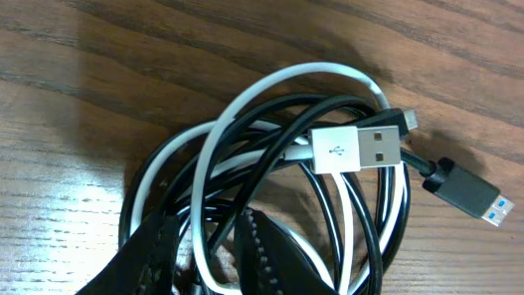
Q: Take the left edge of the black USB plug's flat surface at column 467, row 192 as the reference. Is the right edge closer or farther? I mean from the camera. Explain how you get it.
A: Normal (right, down, forward): (0.25, 0.27, -0.93)
Result: farther
